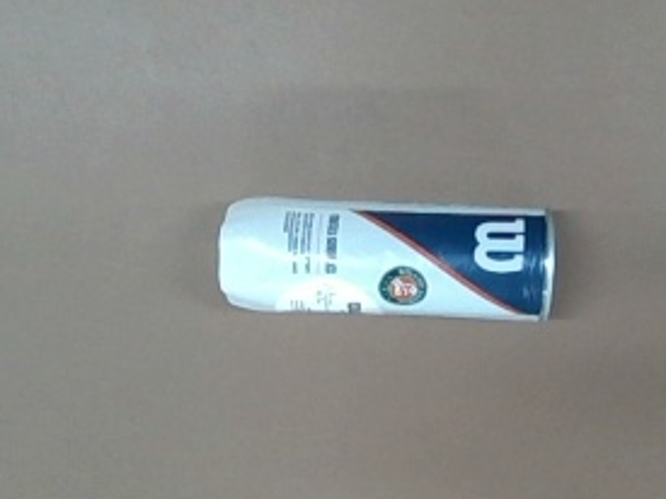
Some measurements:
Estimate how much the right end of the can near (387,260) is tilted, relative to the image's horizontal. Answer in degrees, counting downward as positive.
4
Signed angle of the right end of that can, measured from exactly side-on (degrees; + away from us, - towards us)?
-1
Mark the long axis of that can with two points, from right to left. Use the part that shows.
(553,271) and (219,249)
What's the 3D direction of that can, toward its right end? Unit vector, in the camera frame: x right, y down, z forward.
(1.00, 0.06, -0.07)
